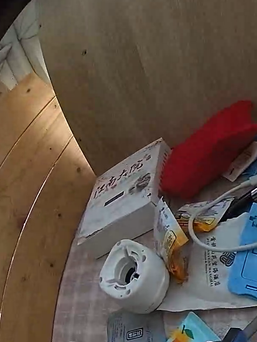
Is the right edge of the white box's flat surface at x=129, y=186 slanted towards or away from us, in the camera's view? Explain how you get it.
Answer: Normal (right, down, forward): [-0.61, -0.67, -0.43]
Result: towards us
